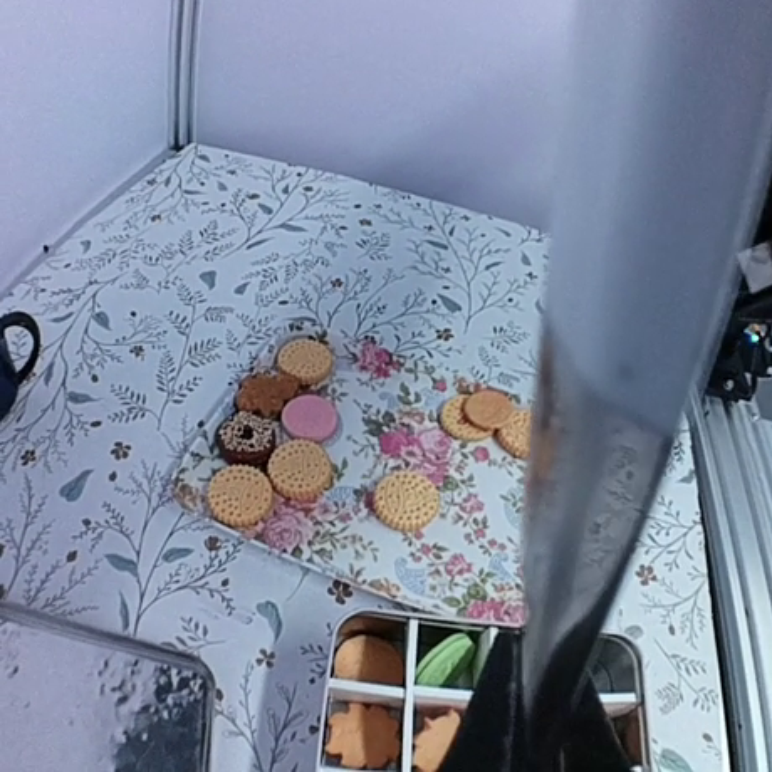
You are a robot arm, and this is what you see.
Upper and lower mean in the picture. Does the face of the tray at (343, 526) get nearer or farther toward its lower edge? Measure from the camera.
nearer
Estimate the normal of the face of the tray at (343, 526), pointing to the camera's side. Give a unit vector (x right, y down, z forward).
[0.11, -0.68, -0.73]
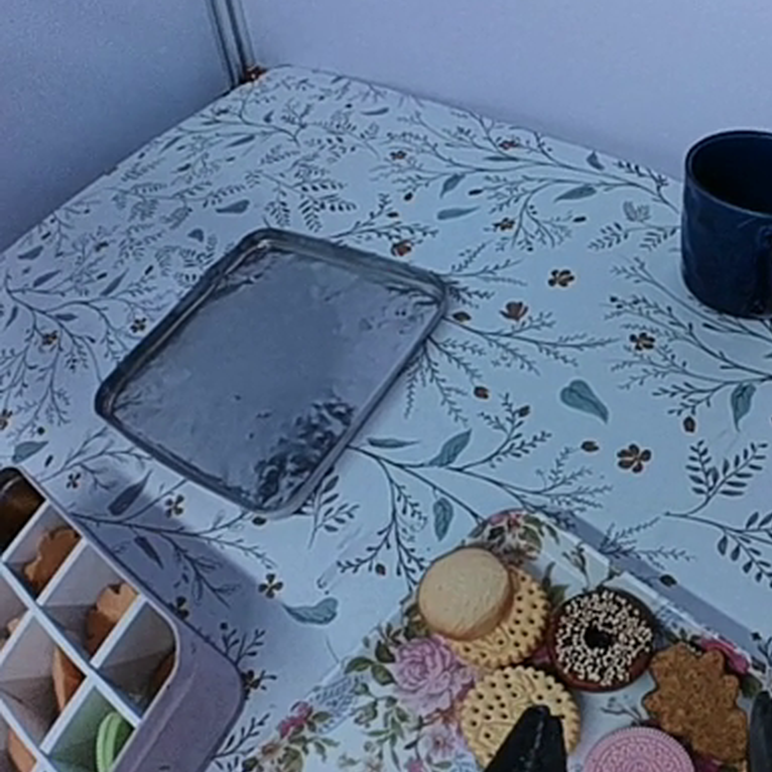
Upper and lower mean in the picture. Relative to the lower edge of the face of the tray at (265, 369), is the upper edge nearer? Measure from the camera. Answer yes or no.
no
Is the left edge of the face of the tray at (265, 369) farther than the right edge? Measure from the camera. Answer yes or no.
yes
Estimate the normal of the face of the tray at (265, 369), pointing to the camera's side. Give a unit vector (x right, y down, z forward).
[-0.23, -0.64, -0.73]
